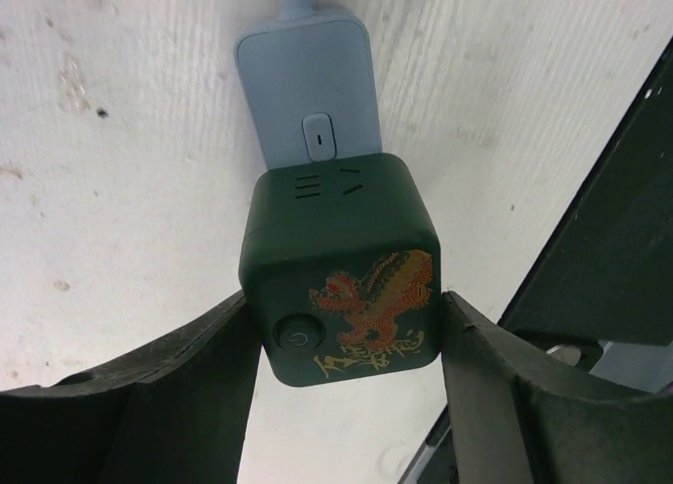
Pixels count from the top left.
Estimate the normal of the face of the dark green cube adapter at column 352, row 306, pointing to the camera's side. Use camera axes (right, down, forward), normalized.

[0.04, 0.47, -0.88]

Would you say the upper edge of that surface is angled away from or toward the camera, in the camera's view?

Toward

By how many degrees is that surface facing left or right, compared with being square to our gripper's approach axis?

7° right

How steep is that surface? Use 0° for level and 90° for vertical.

8°

